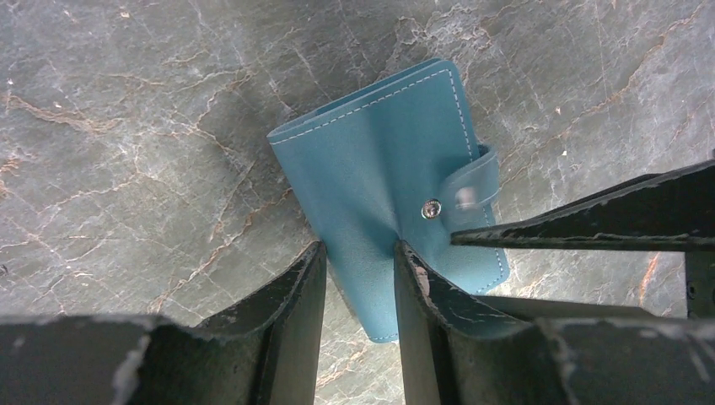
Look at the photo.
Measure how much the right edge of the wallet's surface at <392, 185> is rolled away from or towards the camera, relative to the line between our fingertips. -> away from the camera by 13 degrees
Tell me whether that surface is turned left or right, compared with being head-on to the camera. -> right
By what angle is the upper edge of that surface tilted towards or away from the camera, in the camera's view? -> towards the camera by 18 degrees
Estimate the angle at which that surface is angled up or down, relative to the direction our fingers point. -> up by 30 degrees
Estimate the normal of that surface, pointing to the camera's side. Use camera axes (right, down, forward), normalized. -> x=0.21, y=0.34, z=-0.92
